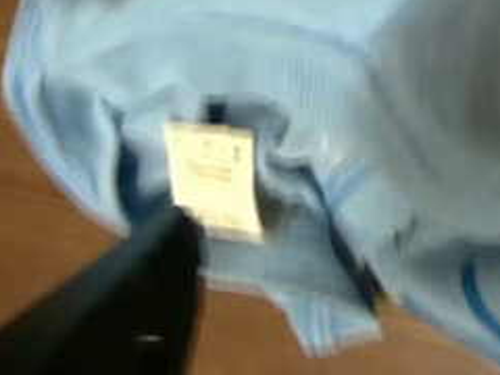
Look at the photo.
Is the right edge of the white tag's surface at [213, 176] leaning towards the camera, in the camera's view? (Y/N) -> Y
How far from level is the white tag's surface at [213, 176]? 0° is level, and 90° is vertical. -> 9 degrees
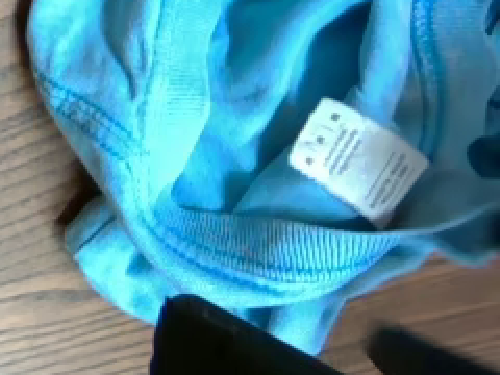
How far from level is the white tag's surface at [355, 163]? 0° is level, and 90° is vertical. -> 25 degrees
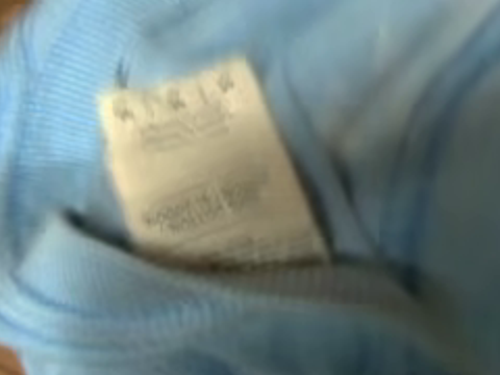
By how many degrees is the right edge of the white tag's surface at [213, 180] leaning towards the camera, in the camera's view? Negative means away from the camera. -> 12
